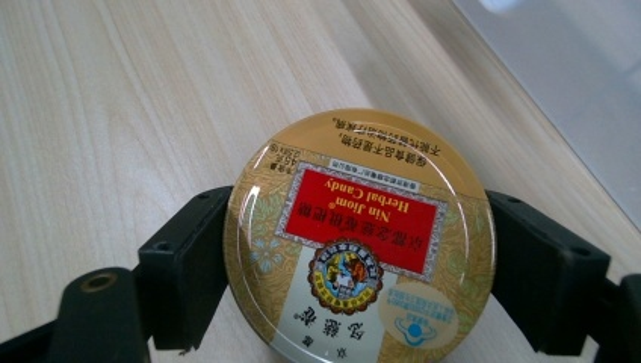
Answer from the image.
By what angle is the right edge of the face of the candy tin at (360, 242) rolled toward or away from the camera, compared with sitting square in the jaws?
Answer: Toward the camera by 2 degrees.
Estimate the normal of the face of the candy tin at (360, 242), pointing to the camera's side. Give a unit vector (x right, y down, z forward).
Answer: x=-0.02, y=-0.19, z=-0.98
